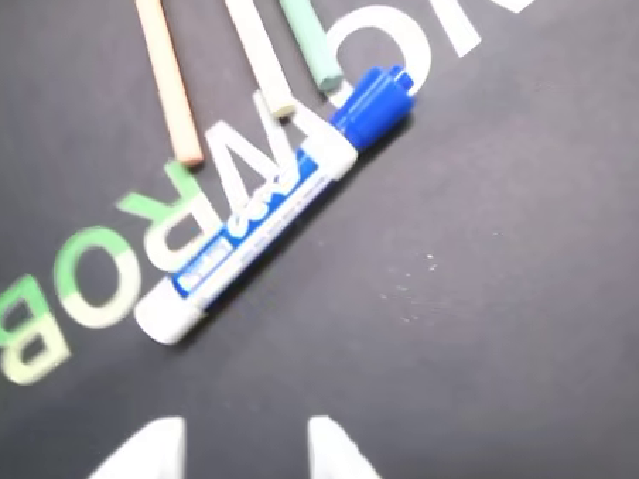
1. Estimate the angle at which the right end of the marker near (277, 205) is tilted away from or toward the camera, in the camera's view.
Toward by 7°
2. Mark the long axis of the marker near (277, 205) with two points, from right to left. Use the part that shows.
(410, 78) and (145, 331)
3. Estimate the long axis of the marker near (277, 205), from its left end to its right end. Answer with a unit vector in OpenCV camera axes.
(0.73, -0.68, -0.09)
